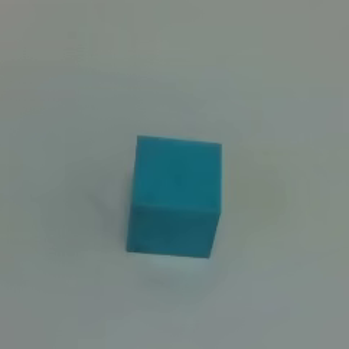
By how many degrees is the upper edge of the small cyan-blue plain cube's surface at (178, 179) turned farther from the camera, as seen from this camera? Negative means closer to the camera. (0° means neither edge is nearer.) 35
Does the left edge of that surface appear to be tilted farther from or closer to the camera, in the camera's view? closer
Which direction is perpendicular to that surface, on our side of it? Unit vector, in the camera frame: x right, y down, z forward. [0.12, -0.57, -0.81]
